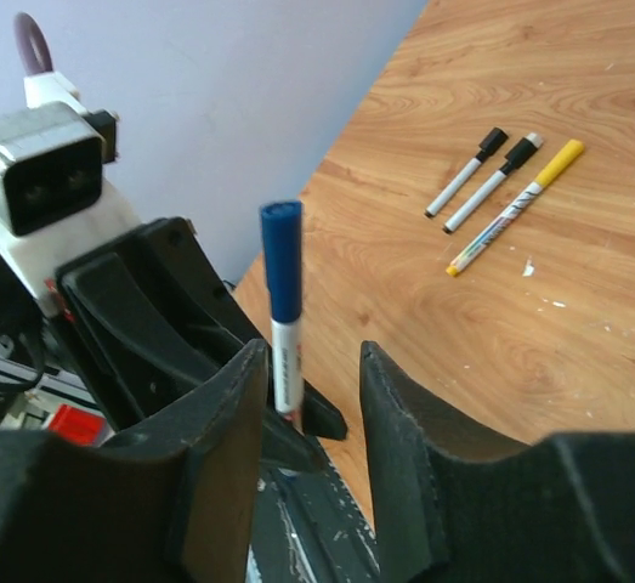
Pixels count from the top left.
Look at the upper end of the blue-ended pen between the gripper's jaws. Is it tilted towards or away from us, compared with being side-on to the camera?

Towards

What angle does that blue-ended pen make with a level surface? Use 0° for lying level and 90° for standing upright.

41°

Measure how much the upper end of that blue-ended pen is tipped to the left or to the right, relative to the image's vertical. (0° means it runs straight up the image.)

Left by 2°

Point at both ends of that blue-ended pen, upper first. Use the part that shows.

x=281, y=201 and x=290, y=428

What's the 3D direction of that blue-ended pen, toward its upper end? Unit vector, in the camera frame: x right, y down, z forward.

(0.02, -0.76, -0.65)

